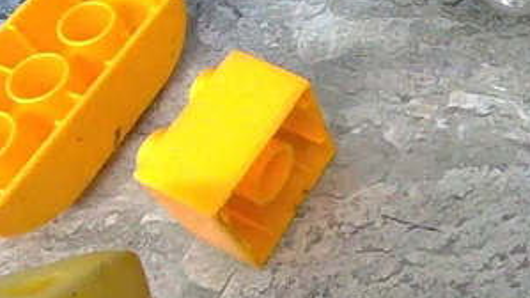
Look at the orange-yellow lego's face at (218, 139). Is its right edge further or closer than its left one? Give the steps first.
Normal (right, down, forward): (-0.23, -0.42, -0.88)
Result: Closer
